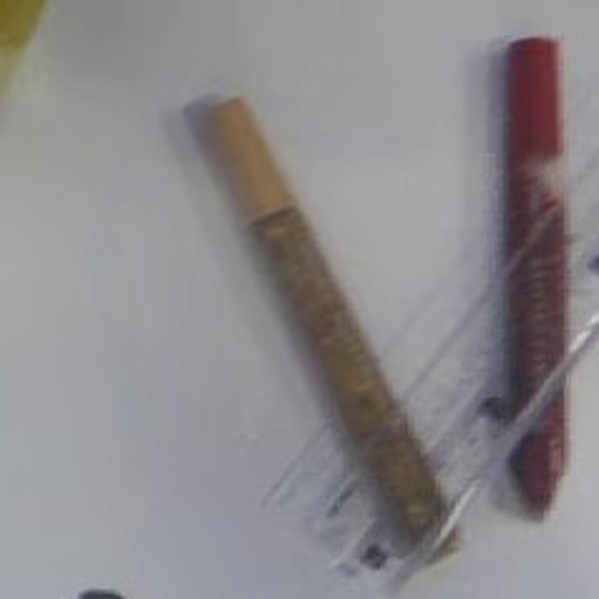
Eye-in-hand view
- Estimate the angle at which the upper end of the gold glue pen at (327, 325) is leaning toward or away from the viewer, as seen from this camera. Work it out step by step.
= Ends: upper (220, 104); lower (440, 556)
Axis, lower to upper (right, down, forward): x=-0.42, y=-0.91, z=-0.02
Result: toward by 3 deg
